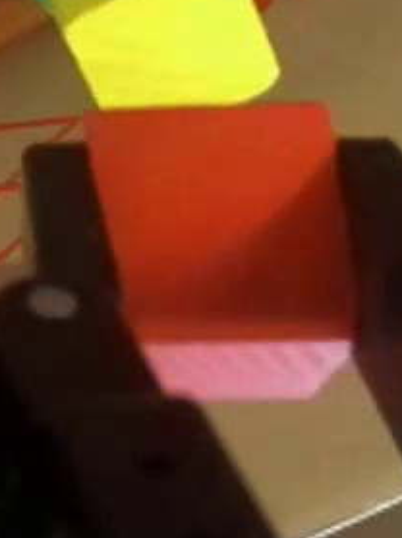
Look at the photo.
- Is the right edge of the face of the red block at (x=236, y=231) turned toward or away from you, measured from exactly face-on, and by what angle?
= Away by 11°
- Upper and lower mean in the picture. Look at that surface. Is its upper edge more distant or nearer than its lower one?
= More distant
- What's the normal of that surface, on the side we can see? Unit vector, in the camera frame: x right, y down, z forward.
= x=0.15, y=-0.38, z=-0.91
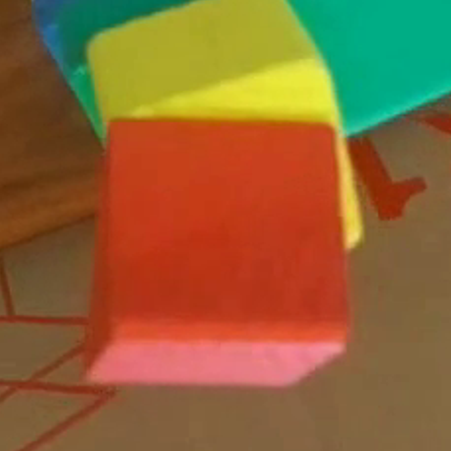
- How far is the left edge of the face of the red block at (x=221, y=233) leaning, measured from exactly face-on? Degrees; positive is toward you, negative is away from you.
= 0
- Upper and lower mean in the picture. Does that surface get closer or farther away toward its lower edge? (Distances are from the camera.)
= Closer
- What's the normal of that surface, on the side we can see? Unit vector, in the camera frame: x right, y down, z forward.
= x=0.00, y=-0.56, z=-0.83
